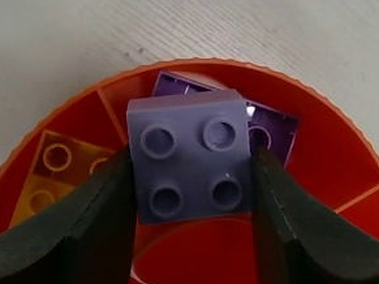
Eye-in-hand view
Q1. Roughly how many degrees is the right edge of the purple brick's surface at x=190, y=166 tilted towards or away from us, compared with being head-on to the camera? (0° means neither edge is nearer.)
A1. 6 degrees away.

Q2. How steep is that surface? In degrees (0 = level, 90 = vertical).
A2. 4 degrees.

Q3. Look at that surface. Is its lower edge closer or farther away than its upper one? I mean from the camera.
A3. Farther away.

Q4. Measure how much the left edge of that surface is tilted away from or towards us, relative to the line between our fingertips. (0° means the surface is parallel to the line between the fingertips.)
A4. 8 degrees towards.

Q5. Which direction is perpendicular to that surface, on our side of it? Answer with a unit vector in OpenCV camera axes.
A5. x=0.09, y=0.12, z=-0.99

